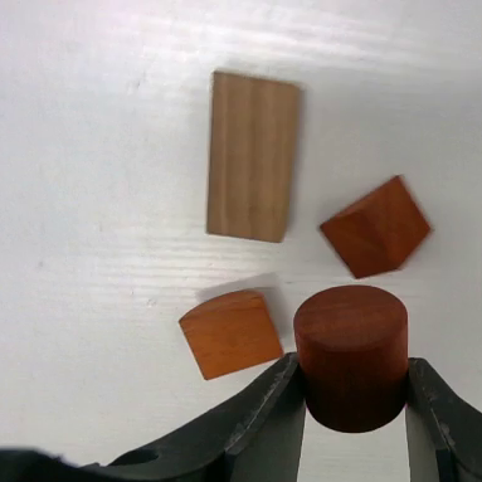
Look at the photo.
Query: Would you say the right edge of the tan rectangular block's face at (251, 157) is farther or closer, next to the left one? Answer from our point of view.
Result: closer
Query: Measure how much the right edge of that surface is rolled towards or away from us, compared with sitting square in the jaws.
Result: 5 degrees away
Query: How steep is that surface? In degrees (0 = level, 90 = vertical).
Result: 1 degree
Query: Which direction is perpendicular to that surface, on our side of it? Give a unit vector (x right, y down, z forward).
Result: (-0.16, 0.25, -0.96)
